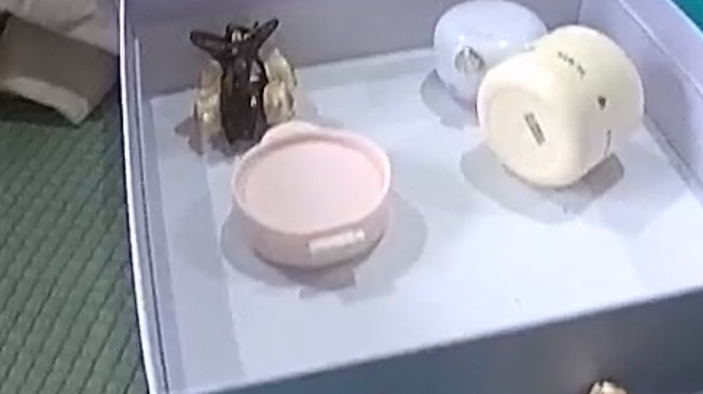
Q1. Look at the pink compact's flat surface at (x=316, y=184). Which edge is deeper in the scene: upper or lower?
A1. Upper

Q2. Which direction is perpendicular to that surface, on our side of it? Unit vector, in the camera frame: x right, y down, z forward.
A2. [-0.05, -0.76, -0.65]

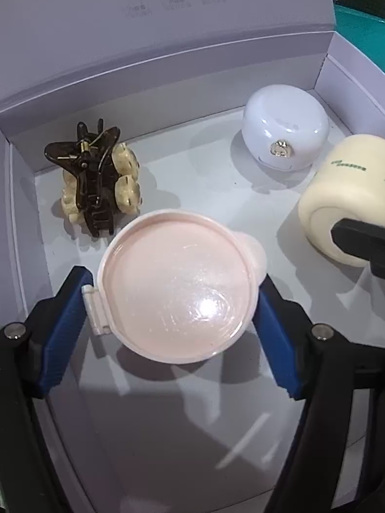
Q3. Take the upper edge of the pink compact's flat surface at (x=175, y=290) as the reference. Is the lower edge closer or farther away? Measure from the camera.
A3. Closer

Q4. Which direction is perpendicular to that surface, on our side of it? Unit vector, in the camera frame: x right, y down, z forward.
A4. [0.08, -0.29, -0.95]

